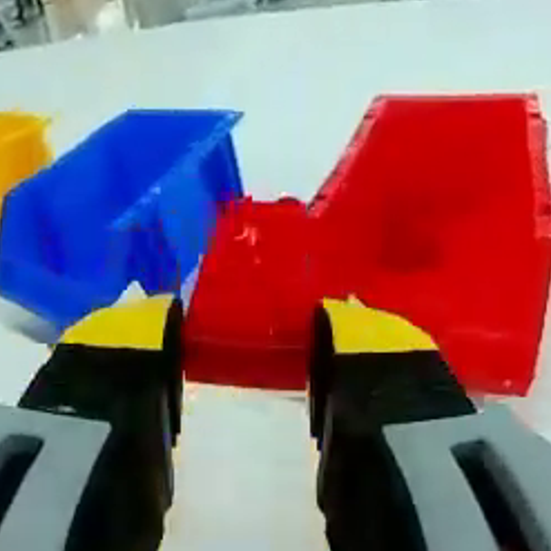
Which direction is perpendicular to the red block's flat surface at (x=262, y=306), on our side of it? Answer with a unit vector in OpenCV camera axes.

(0.03, -0.70, -0.71)

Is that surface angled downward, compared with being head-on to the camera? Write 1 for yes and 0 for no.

0

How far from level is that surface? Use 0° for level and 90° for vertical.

11 deg

